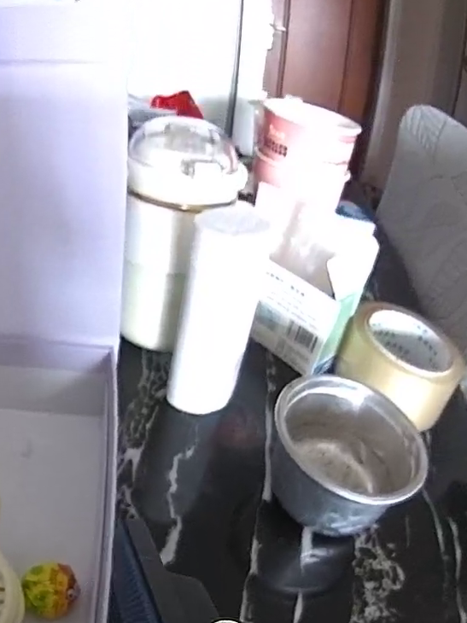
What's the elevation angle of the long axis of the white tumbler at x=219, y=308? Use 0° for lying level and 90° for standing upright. 88 degrees
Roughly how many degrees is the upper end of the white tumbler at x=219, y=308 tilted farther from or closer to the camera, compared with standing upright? 1 degree farther
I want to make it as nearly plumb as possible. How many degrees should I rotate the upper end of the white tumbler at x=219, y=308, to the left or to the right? turn it 1 degree right
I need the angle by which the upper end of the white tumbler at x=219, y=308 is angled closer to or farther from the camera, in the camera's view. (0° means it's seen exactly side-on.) 31 degrees closer
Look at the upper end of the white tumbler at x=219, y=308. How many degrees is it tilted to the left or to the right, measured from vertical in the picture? 11 degrees right
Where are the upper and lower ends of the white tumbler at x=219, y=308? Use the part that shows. x=238, y=202 and x=195, y=414
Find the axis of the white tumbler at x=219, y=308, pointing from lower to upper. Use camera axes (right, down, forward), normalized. [0.20, -0.84, -0.50]
